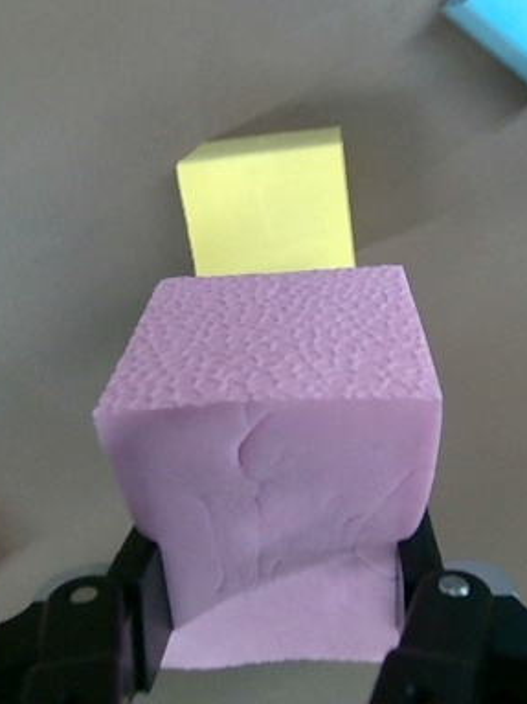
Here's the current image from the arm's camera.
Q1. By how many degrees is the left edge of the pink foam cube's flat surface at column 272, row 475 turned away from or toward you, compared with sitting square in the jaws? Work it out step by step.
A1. Normal (right, down, forward): [-0.06, 0.51, -0.86]
Line between the fingertips: [1.00, -0.01, -0.09]
Result: 1° toward

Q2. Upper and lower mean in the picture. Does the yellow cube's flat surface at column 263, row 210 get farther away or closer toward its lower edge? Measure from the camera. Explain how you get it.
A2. Normal (right, down, forward): [-0.09, 0.40, -0.91]
Result: farther away

